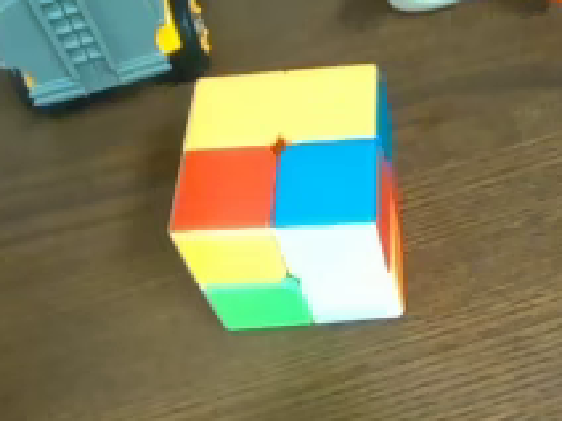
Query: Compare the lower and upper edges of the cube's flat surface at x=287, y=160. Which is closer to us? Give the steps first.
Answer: Normal (right, down, forward): (-0.22, -0.52, -0.82)
Result: Lower.
